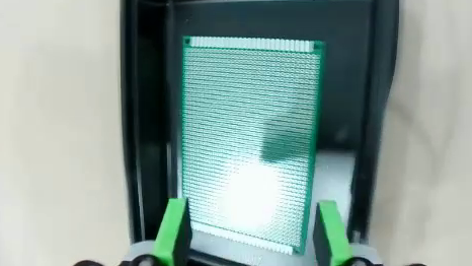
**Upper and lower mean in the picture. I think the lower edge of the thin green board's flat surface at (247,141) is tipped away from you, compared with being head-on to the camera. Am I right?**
yes

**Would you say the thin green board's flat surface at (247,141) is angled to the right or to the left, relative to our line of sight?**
left

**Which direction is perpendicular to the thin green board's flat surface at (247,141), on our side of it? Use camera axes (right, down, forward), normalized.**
(-0.43, 0.23, -0.87)

